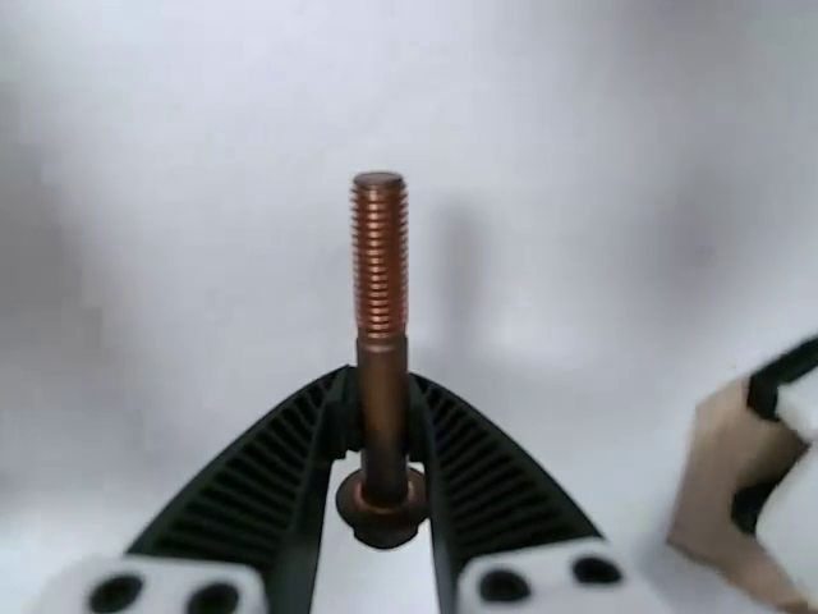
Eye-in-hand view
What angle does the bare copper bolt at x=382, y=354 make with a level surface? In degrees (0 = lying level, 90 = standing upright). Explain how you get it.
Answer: Ends: lower x=383, y=547; upper x=381, y=172
Axis, upper to lower (right, down, forward): [-0.01, 0.92, 0.39]
Up: [0.11, 0.47, -0.88]
Result: 5 degrees
